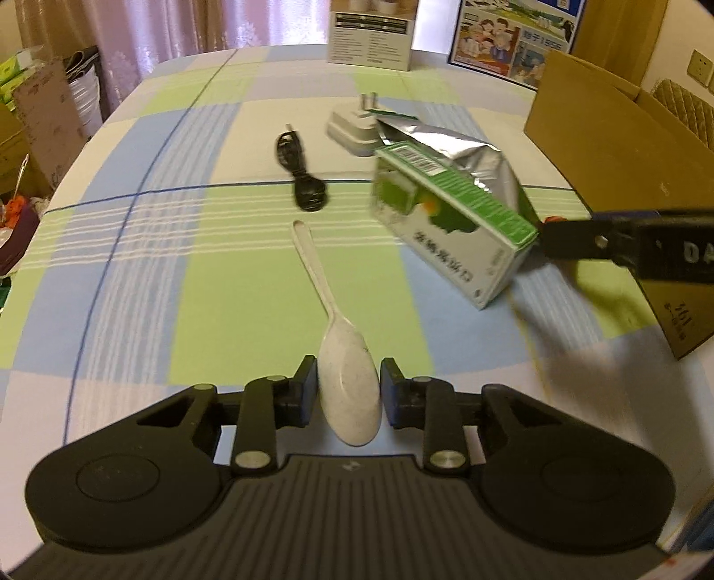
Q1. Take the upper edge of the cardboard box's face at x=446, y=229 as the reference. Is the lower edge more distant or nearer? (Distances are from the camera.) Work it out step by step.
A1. Normal (right, down, forward): [-0.76, 0.43, -0.48]
Result: More distant.

